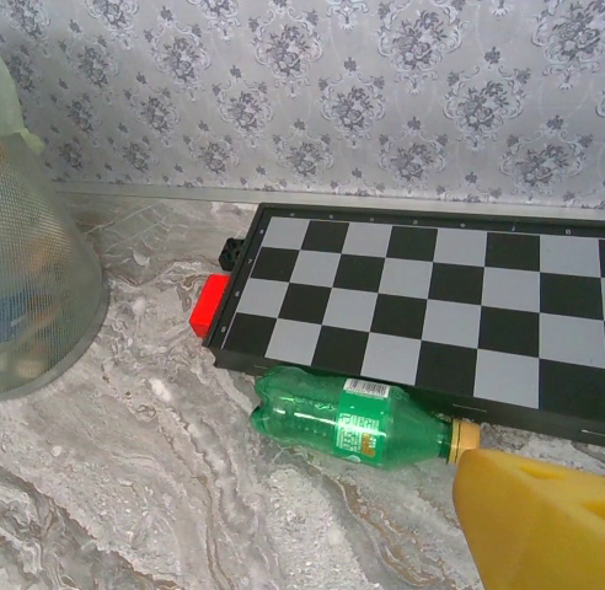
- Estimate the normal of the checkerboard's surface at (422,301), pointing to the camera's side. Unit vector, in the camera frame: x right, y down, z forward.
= (-0.13, -0.58, -0.80)
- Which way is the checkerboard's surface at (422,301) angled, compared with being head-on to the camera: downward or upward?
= up
